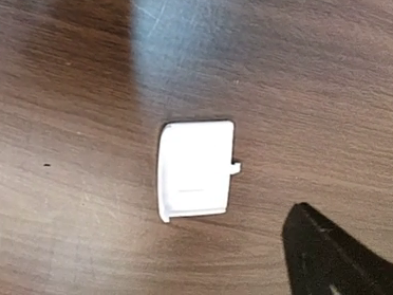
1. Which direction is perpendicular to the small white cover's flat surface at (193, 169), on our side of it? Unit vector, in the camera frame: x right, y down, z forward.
[0.23, 0.35, -0.91]
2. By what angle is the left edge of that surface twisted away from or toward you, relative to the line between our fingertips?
5° toward me.
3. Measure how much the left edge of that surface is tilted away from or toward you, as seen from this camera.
14° toward me.
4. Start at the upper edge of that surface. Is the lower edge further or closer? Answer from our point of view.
Further.
